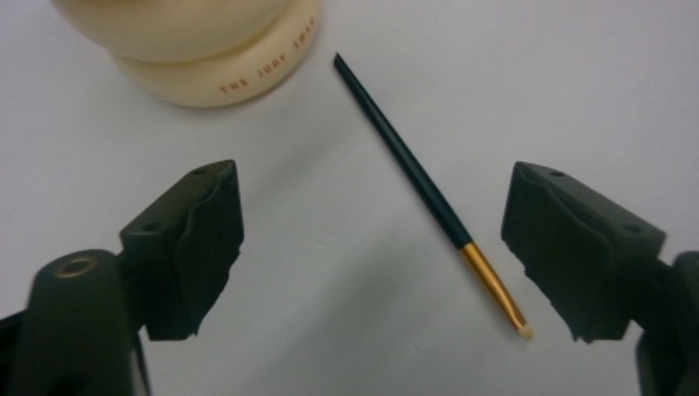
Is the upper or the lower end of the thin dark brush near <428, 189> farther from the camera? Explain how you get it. Ends: lower <530, 337>; upper <334, 55>
Axis, upper to lower (right, down, forward): [0.51, 0.82, -0.27]
Result: upper
